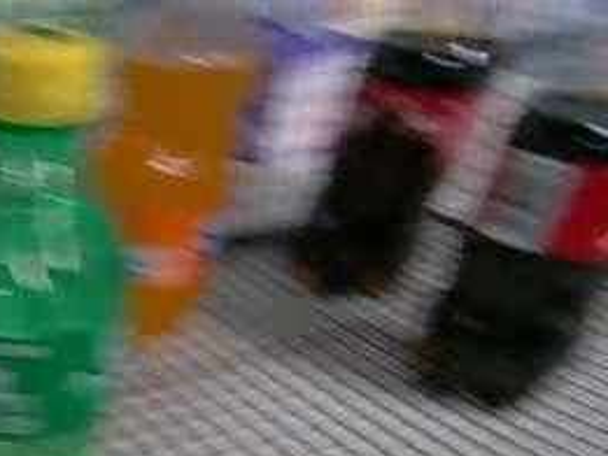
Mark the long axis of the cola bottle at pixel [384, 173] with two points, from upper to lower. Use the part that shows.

[448, 33] and [330, 295]

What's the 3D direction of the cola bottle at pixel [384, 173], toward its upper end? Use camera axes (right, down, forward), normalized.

(0.30, -0.90, -0.33)

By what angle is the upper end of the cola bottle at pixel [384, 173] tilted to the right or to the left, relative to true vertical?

Right by 6°.

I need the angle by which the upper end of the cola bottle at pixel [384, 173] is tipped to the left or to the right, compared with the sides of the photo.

Right by 24°.

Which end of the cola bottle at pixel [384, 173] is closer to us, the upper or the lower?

Upper.

